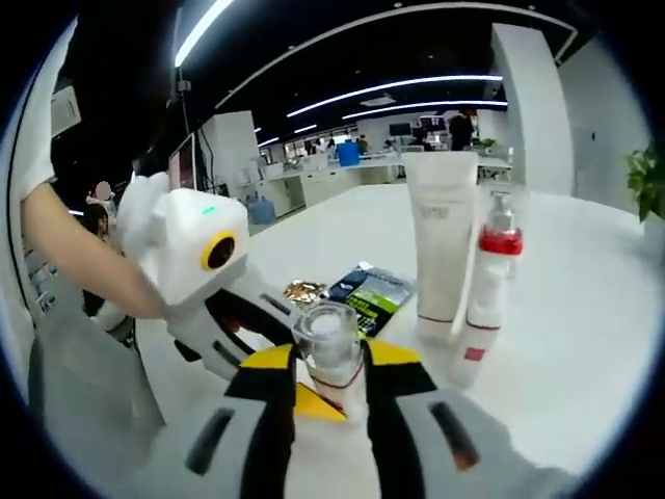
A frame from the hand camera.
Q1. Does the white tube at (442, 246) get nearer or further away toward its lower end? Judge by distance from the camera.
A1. Further away

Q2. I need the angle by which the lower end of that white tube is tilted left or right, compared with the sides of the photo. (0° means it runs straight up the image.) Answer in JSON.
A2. {"direction": "left", "degrees": 1}

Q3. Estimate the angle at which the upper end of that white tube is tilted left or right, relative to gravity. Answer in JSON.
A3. {"direction": "none", "degrees": 0}

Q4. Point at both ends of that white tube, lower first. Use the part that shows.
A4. (433, 340) and (438, 151)

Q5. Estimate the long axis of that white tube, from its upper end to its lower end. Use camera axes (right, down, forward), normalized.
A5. [0.17, 0.91, 0.37]

